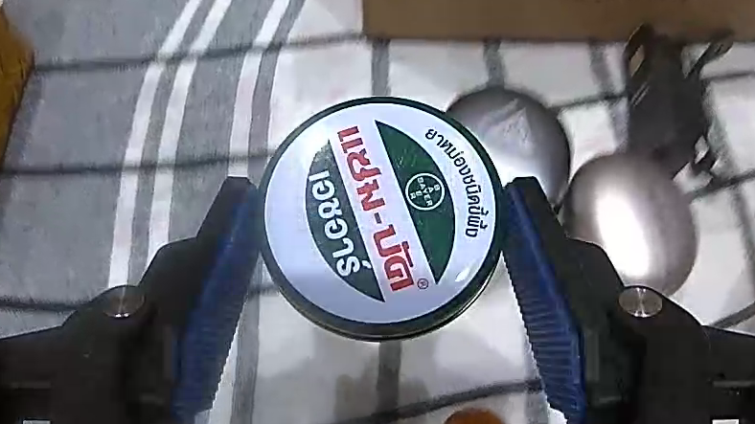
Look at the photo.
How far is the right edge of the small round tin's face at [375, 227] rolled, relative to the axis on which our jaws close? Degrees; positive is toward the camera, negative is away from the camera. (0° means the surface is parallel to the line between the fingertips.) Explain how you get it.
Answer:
Normal (right, down, forward): x=-0.04, y=-0.23, z=-0.97
Line between the fingertips: x=1.00, y=0.00, z=0.01
Result: 3
